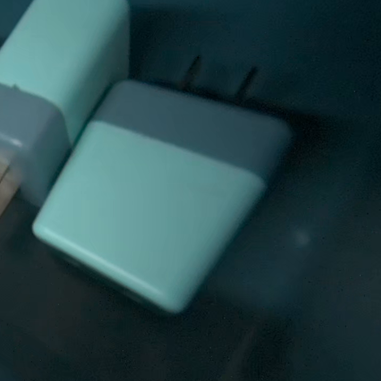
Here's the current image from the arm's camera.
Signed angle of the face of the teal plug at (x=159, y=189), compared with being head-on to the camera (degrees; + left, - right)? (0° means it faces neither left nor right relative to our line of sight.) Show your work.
Normal (right, down, forward): [0.13, -0.38, -0.92]
Result: -4

